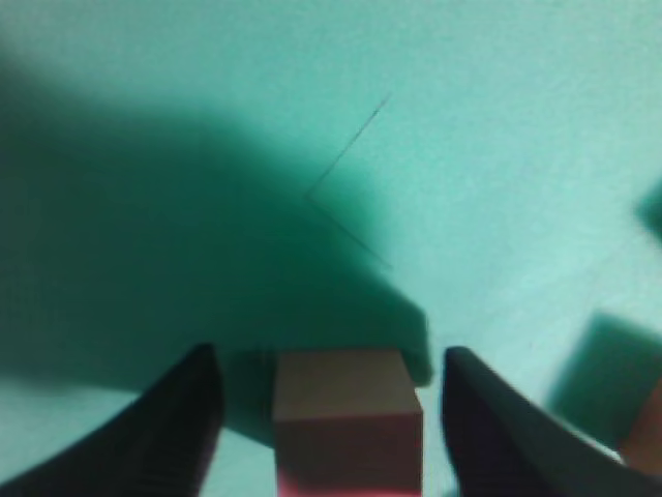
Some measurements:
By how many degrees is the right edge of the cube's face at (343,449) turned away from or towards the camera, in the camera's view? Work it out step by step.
Normal (right, down, forward): (0.02, 0.15, -0.99)
Result: Away by 3°.
